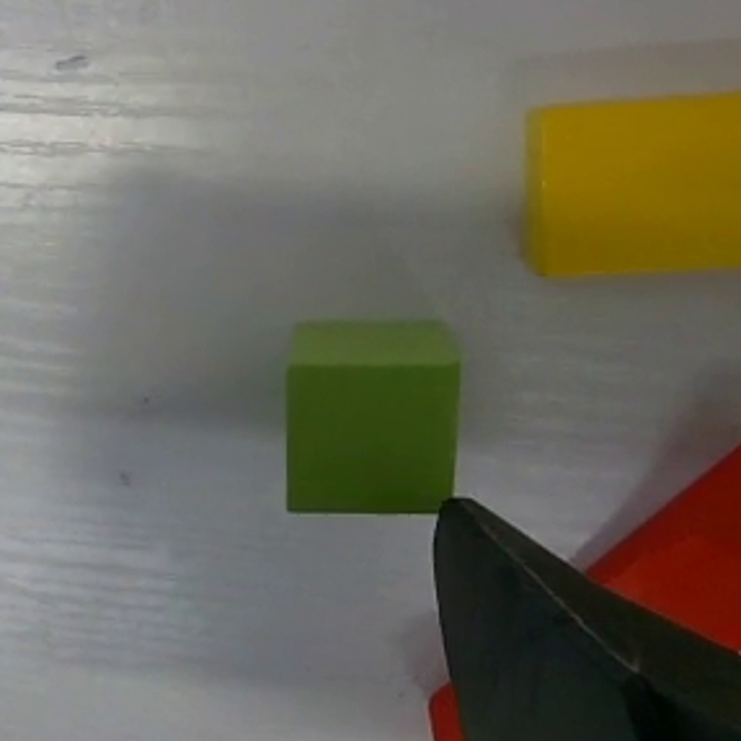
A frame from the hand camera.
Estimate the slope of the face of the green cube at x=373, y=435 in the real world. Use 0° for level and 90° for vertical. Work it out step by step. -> Normal (right, down, forward): (0.04, 0.25, -0.97)
Up: (0.05, 0.27, -0.96)
Result: 1 degree
